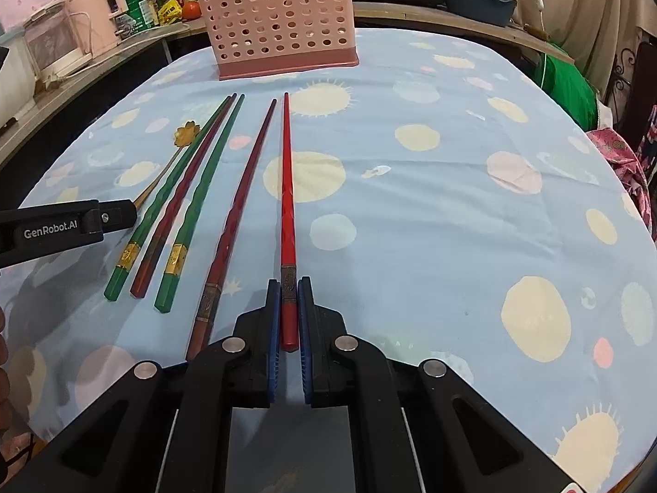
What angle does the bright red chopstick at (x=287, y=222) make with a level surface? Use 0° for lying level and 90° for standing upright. 3°
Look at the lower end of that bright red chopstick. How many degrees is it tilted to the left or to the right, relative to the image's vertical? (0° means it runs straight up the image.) Right by 1°
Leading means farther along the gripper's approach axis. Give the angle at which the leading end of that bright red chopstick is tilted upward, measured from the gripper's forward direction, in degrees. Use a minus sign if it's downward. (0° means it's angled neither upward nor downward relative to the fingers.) 31
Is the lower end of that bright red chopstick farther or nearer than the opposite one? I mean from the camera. Nearer
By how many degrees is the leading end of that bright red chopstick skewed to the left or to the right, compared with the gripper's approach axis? Left by 1°
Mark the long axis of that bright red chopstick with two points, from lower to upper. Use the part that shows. (x=290, y=351) and (x=286, y=92)
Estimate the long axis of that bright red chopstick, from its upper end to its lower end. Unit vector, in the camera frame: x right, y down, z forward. [0.11, 0.78, -0.62]
